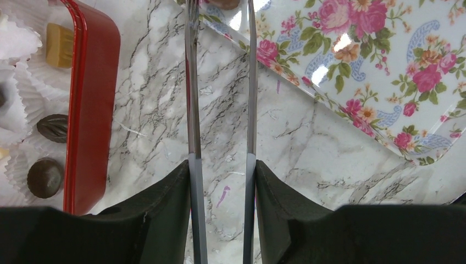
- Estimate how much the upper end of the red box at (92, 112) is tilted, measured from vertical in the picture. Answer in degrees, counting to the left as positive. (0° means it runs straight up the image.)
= -5
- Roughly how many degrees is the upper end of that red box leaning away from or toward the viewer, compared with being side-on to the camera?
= 16 deg toward
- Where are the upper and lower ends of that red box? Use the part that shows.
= (101, 8) and (84, 214)
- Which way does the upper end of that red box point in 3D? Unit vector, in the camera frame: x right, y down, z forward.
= x=0.22, y=-0.95, z=-0.22
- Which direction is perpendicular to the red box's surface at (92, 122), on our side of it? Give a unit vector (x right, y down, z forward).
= x=0.98, y=0.21, z=0.08
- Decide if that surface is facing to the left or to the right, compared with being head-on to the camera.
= Right
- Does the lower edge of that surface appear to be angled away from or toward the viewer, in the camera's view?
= Away
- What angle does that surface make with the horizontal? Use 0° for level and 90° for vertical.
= 90 deg
